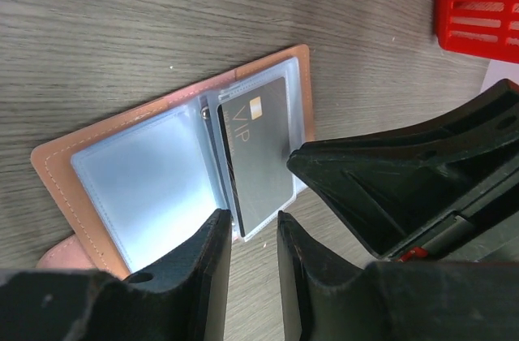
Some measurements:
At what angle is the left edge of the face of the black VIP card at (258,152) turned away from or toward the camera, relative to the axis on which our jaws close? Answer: 47 degrees toward
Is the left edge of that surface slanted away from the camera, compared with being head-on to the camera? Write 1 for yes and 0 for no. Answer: 0
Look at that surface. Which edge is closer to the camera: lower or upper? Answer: upper
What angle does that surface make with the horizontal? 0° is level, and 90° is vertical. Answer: 5 degrees
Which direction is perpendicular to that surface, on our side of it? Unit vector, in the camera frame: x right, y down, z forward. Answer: x=0.74, y=0.27, z=-0.61
